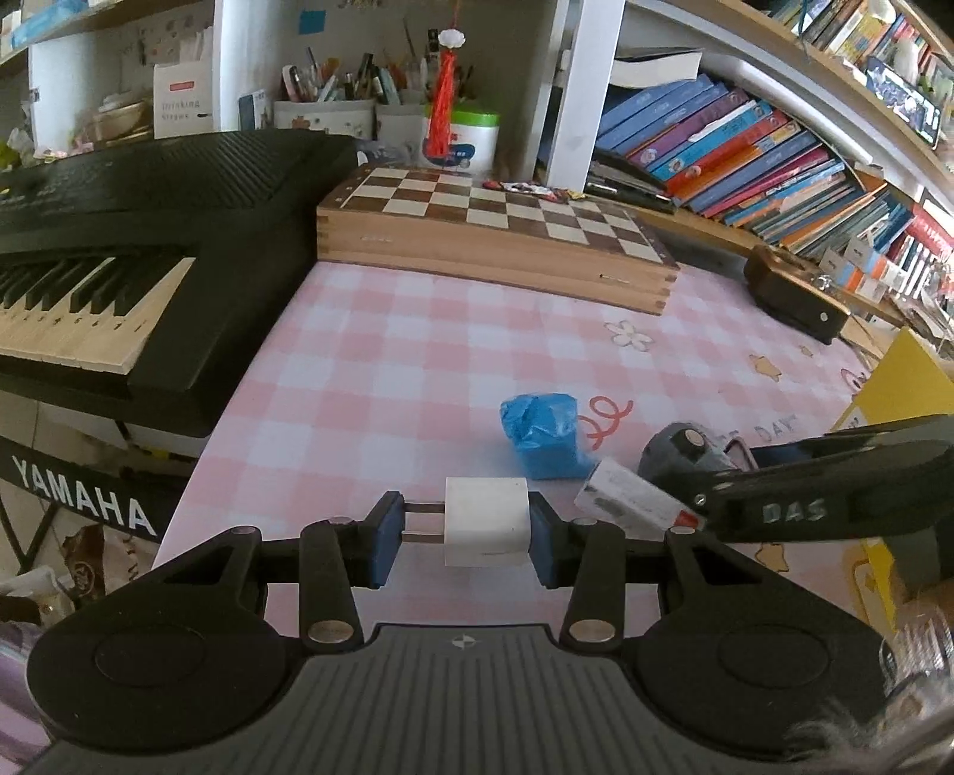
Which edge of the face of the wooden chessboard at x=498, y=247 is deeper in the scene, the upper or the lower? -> lower
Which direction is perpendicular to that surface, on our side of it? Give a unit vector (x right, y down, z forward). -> x=-0.02, y=0.59, z=-0.81
